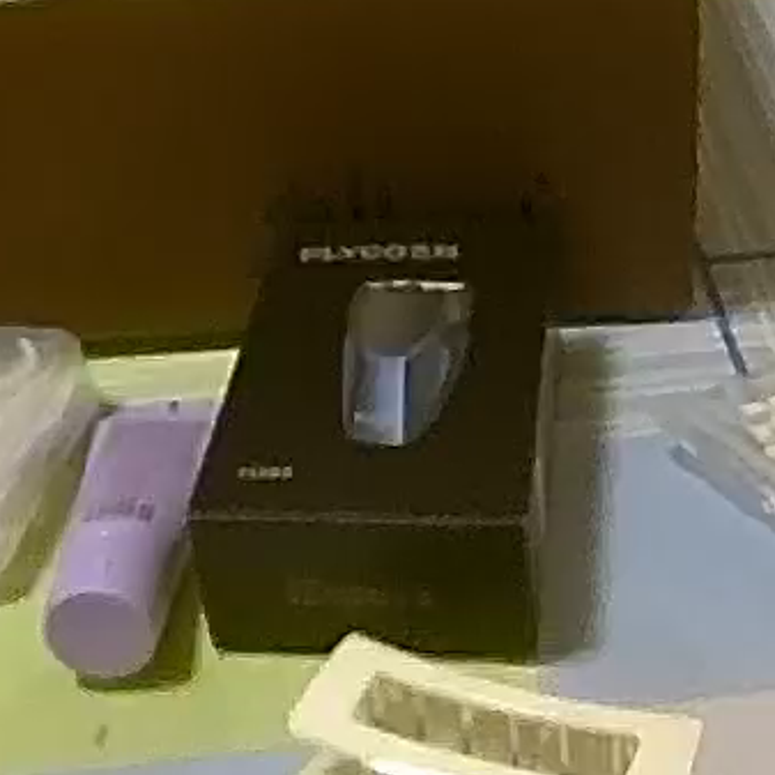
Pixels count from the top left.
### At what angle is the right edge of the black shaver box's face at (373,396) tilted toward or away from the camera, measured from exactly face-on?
Toward by 9°.

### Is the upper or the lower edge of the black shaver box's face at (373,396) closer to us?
Lower.

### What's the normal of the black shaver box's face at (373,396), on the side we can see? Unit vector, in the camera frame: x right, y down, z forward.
(-0.09, -0.79, -0.60)

